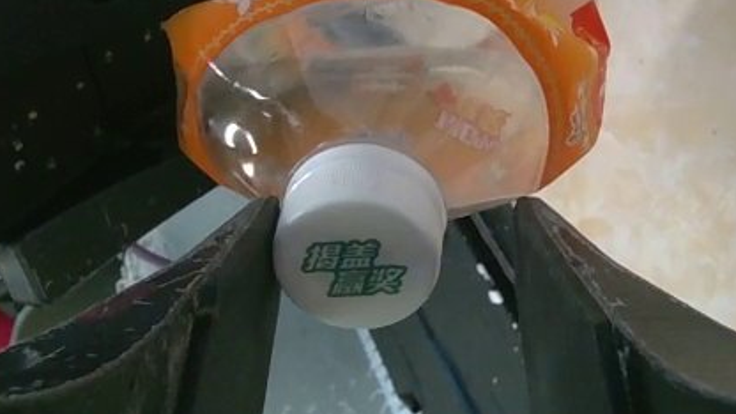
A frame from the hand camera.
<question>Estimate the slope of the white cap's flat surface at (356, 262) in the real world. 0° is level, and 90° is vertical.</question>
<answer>61 degrees</answer>
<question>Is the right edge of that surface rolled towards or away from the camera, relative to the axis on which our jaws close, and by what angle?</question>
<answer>Towards by 1 degree</answer>
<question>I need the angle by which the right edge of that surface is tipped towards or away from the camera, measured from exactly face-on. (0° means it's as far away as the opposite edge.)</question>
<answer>Towards by 6 degrees</answer>
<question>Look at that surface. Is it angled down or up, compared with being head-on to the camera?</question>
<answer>Down</answer>
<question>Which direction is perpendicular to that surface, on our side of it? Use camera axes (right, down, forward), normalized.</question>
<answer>x=-0.07, y=0.52, z=-0.85</answer>
